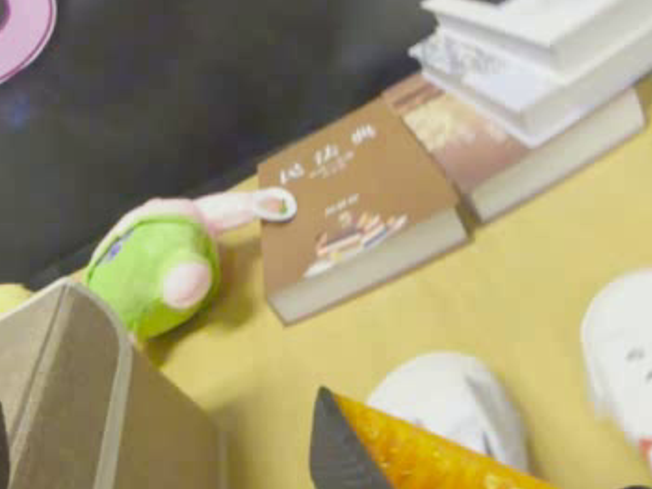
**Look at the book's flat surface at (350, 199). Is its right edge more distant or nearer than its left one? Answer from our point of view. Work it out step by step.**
Normal (right, down, forward): (-0.44, -0.72, -0.53)
Result: nearer

